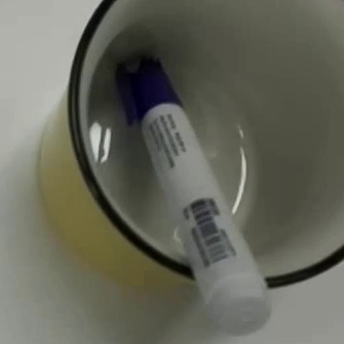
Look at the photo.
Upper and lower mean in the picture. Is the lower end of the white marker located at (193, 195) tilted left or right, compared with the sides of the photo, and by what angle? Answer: 22 degrees right
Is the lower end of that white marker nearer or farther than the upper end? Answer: nearer
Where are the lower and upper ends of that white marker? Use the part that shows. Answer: (250, 332) and (136, 57)
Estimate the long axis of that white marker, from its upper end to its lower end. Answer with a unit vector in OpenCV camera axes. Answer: [0.21, 0.54, -0.82]
